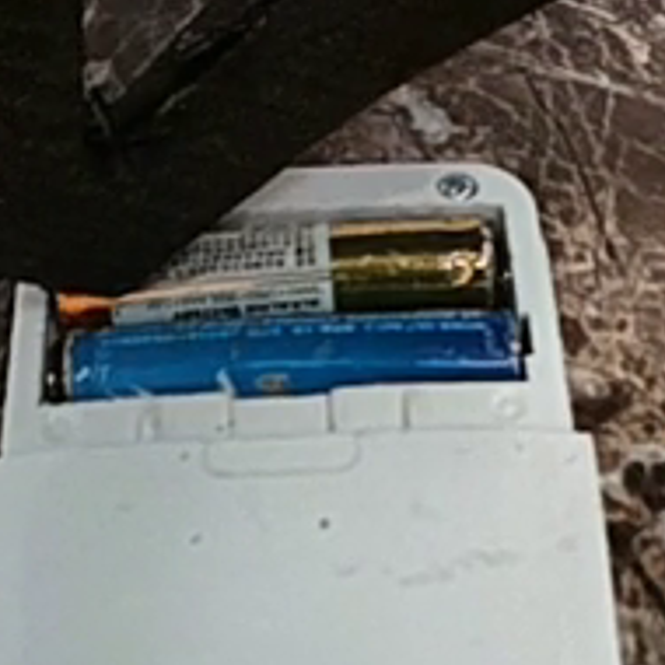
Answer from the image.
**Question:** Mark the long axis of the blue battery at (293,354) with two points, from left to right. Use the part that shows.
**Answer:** (63,367) and (522,351)

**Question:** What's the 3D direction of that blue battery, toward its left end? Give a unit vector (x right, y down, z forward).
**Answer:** (-1.00, 0.03, 0.01)

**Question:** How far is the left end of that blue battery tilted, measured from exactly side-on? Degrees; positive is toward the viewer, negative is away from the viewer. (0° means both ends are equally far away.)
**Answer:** -3

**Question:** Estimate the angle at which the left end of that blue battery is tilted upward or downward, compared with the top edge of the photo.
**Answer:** down by 2 deg

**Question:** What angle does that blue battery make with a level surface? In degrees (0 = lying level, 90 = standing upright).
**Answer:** 1 deg

